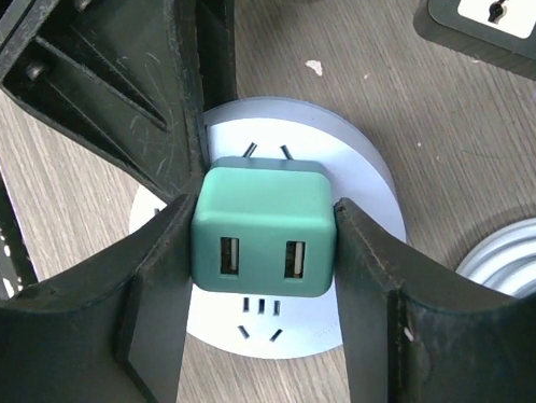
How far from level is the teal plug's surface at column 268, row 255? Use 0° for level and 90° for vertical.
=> 19°
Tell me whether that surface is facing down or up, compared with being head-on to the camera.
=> Down
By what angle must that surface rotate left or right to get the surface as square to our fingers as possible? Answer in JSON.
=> {"turn": "right", "degrees": 3}
